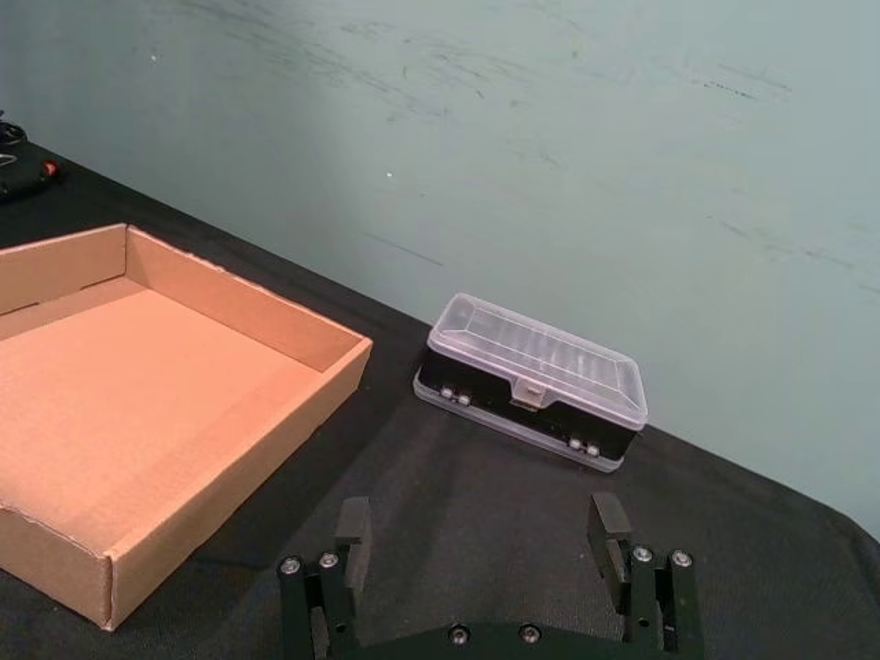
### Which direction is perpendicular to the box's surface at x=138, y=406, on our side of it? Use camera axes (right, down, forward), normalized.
x=0.31, y=-0.84, z=-0.45

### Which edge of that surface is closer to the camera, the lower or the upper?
the lower edge

